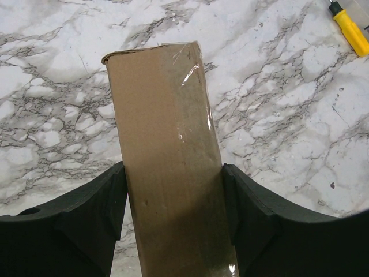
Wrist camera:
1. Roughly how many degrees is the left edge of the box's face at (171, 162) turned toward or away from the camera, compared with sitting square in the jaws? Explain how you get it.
Normal (right, down, forward): [0.08, -0.13, -0.99]
Line between the fingertips: [1.00, 0.00, -0.01]
Result: 5° toward
